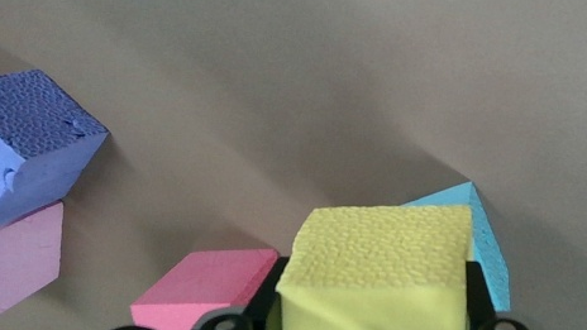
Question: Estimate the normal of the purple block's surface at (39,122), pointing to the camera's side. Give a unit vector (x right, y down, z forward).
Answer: (0.55, -0.67, -0.51)

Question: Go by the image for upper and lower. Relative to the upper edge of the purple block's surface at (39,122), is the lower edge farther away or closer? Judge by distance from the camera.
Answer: Closer.

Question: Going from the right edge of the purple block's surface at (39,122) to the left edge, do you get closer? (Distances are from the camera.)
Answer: Yes.

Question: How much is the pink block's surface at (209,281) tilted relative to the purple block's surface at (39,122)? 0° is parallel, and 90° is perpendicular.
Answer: 48°.

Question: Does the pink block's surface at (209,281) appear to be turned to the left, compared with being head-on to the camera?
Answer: Yes.

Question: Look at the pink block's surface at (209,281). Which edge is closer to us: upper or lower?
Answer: The lower edge.

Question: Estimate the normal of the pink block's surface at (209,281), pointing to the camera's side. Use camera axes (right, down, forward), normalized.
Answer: (-0.17, -0.95, -0.27)

